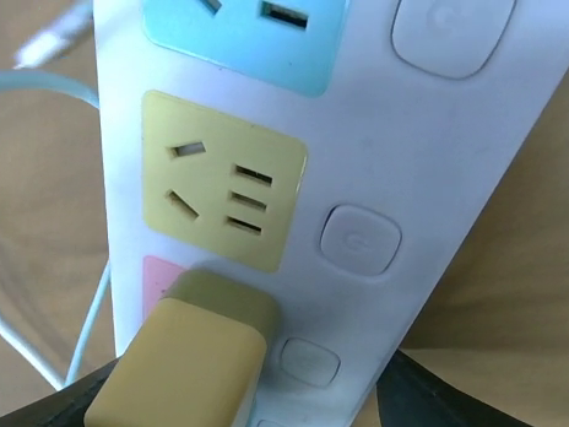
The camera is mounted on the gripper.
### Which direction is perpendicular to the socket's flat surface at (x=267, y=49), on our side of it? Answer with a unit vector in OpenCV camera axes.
(-0.26, 0.50, -0.82)

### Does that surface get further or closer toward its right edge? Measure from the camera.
Closer

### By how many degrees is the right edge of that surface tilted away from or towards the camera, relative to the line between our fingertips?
16 degrees towards

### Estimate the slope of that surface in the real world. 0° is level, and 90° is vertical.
5 degrees

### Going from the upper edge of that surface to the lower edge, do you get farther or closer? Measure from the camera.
Farther

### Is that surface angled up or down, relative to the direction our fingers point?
Up

